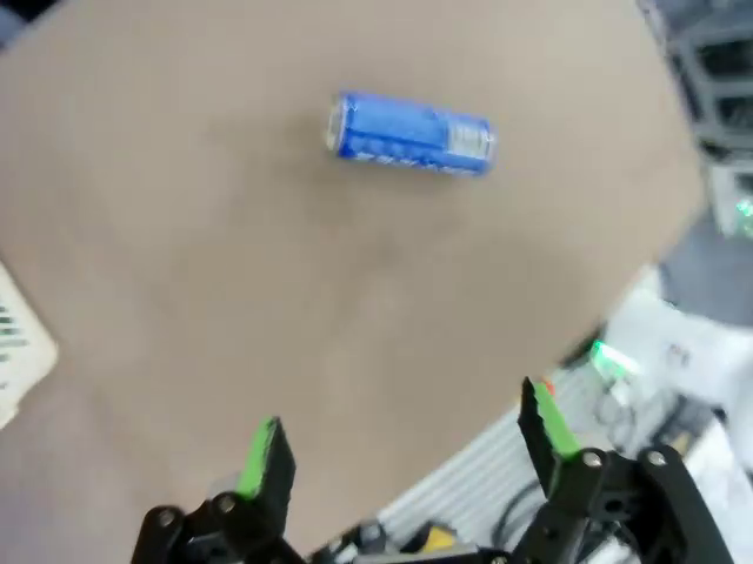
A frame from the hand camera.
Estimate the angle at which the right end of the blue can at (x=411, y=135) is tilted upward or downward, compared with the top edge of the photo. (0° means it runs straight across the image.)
12 degrees down.
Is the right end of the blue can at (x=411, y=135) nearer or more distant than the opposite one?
More distant.
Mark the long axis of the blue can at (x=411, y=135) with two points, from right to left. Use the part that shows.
(x=494, y=154) and (x=328, y=120)
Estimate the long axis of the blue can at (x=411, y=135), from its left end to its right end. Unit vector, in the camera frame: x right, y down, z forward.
[0.95, 0.08, 0.31]
